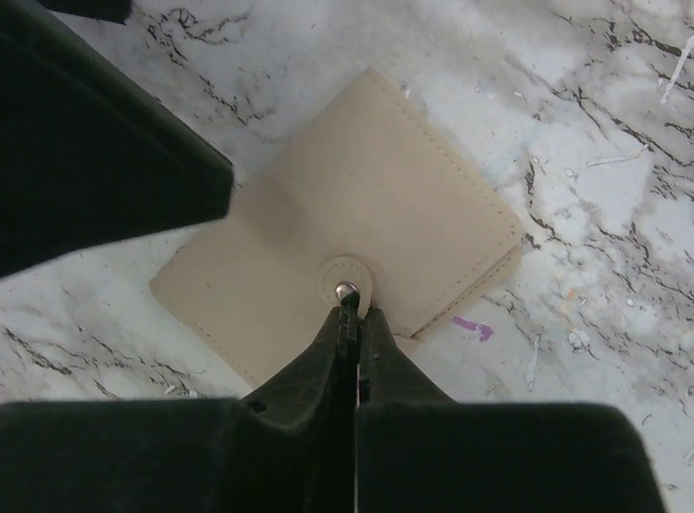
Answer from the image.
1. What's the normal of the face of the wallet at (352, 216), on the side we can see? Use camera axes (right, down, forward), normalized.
(-0.17, 0.13, -0.98)
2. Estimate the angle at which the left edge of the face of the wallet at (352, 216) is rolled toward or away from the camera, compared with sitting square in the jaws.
away by 5 degrees
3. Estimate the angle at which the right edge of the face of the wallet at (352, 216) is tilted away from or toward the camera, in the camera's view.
toward by 9 degrees
